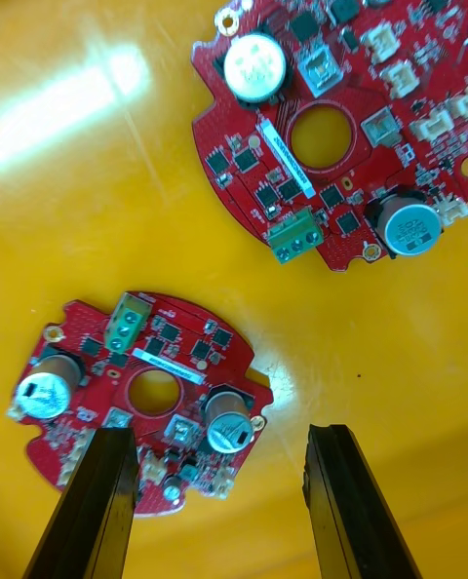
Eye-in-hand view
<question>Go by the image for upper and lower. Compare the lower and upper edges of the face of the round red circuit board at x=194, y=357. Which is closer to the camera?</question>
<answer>upper</answer>
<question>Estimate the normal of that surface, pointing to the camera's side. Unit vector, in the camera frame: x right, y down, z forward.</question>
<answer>[0.14, 0.29, -0.95]</answer>
